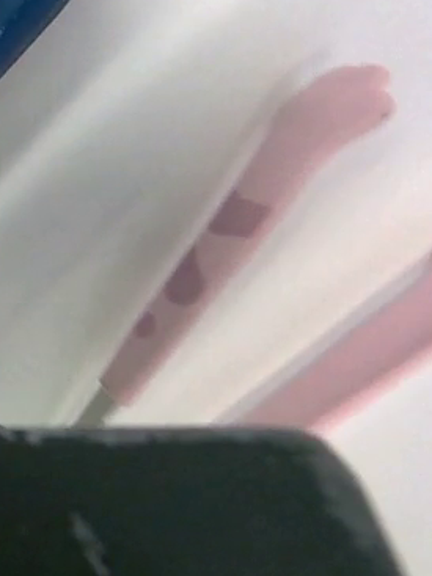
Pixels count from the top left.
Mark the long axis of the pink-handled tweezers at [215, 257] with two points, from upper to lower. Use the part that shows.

[366, 60] and [85, 426]

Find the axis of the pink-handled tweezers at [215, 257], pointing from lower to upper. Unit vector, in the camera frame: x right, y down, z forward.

(0.57, -0.81, -0.13)

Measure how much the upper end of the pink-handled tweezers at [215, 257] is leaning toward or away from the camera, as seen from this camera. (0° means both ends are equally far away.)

toward the camera by 6°

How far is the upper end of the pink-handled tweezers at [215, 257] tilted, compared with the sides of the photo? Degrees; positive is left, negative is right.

-37

